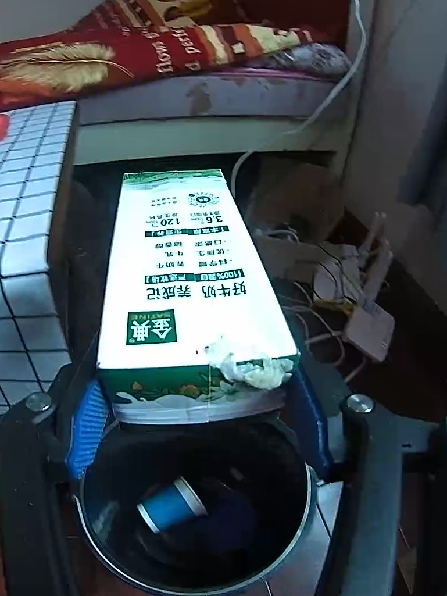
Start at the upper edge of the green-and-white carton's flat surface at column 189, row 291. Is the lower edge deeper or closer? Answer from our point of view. Closer
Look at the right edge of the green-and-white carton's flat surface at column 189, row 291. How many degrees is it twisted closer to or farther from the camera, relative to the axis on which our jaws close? Closer by 1 degree
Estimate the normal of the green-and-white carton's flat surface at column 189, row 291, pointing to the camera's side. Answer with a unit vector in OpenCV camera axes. x=0.04, y=-0.72, z=-0.69
